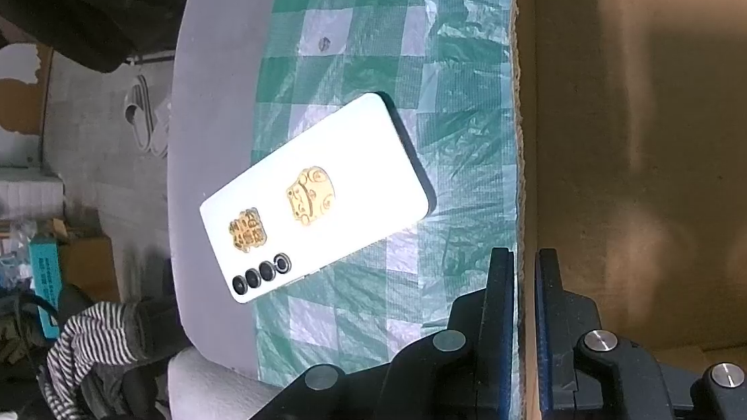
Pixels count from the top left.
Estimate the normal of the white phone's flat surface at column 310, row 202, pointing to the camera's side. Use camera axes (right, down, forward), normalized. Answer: x=-0.38, y=0.08, z=-0.92
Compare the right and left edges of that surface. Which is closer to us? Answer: Right
